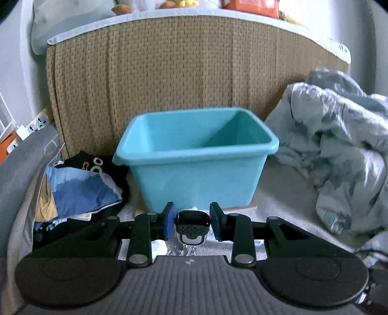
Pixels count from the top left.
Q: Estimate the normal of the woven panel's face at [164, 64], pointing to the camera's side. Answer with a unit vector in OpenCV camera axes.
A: x=0.20, y=0.42, z=-0.88
